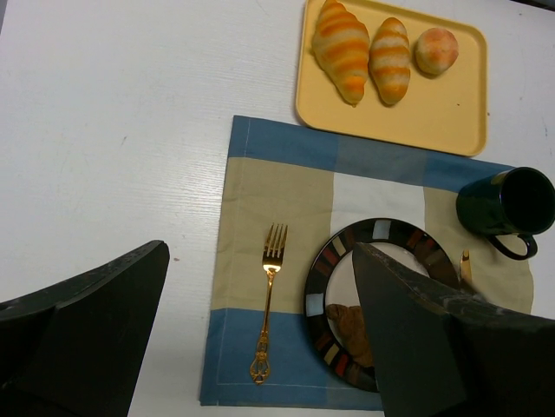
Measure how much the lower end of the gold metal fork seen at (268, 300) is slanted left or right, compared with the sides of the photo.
Left by 7 degrees.
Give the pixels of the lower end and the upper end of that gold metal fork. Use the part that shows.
(258, 384) and (277, 223)
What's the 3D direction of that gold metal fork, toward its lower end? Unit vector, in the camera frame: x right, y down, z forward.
(-0.12, 0.98, -0.14)
